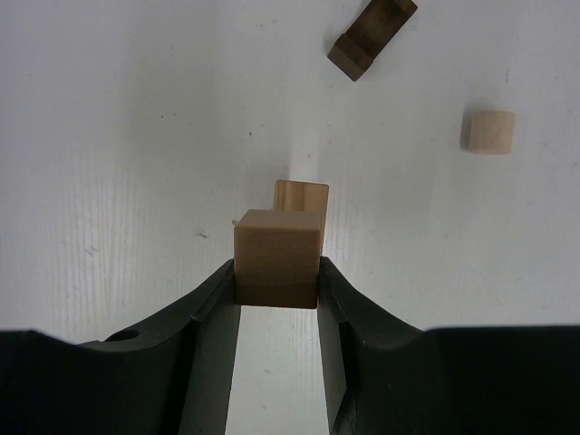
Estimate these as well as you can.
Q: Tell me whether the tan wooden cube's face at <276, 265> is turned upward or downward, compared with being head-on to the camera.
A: Down.
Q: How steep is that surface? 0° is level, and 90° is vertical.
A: 5°.
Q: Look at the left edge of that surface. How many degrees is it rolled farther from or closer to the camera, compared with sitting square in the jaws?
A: 1° closer.
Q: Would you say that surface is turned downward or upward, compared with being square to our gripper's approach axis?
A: Up.
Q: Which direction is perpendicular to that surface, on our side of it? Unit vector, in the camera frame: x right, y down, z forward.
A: x=0.01, y=0.16, z=-0.99
